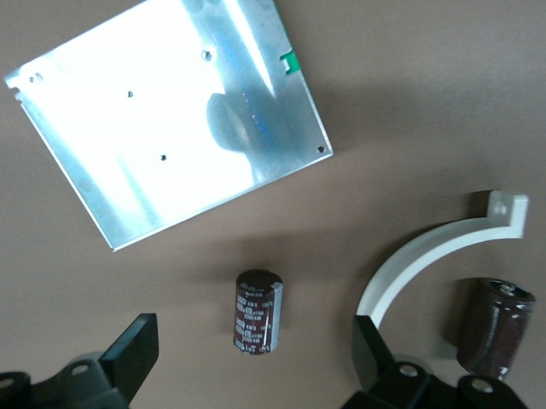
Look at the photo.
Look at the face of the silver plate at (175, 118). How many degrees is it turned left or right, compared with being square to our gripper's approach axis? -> 0°
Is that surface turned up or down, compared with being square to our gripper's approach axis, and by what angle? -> 11° down
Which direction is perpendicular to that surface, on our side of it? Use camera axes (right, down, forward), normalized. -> [0.00, 0.26, -0.97]
